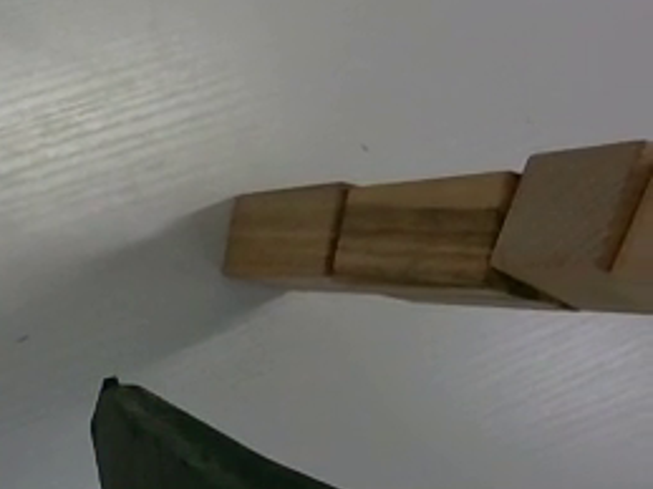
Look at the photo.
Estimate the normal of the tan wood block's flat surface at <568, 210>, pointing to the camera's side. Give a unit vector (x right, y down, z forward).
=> x=-0.73, y=-0.36, z=-0.58
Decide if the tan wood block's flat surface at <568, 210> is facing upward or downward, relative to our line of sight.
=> Upward.
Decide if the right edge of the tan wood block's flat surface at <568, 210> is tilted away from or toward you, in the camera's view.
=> Toward me.
